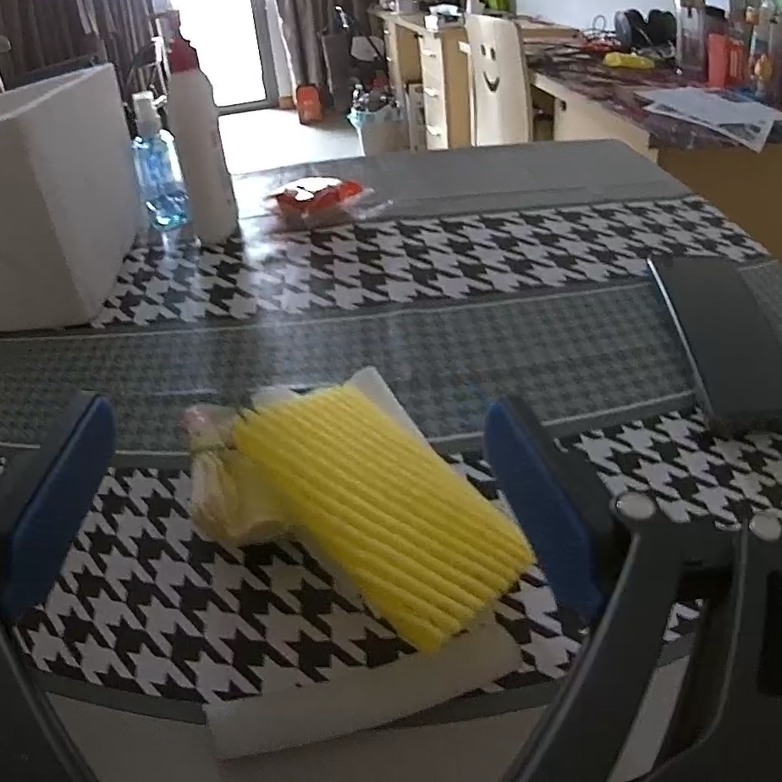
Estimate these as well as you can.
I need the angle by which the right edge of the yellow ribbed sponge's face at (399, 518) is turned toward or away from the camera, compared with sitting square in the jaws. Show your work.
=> Normal (right, down, forward): [0.26, -0.70, -0.67]
Line between the fingertips: [0.98, -0.02, 0.18]
Result: Away from the camera by 8°.
